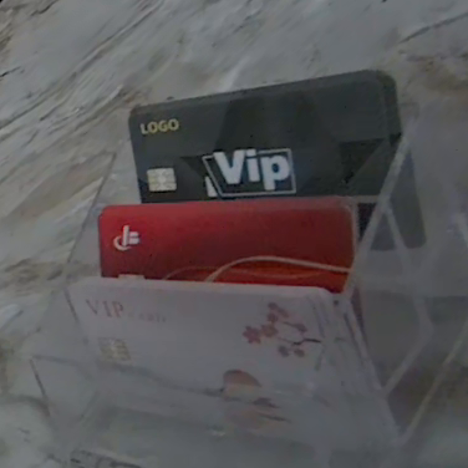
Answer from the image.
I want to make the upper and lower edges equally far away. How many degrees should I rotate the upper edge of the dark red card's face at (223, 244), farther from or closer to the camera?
0°

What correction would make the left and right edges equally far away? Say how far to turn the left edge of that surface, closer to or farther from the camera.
Turn it 34° closer to the camera

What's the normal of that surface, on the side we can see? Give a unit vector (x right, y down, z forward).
(-0.56, -0.01, -0.83)

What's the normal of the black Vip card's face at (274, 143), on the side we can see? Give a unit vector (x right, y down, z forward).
(-0.54, 0.24, -0.81)

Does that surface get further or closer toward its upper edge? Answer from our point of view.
Closer

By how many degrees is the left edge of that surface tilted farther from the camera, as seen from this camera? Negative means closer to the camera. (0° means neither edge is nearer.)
32

